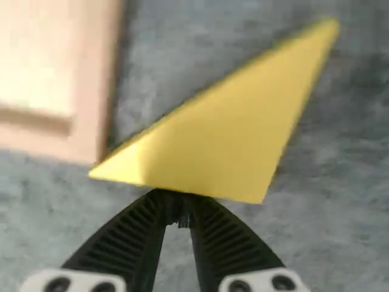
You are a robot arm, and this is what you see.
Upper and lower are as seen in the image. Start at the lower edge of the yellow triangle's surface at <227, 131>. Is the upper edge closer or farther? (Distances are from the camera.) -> closer
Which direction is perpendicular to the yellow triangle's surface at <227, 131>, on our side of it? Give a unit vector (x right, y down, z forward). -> x=-0.04, y=0.46, z=-0.89
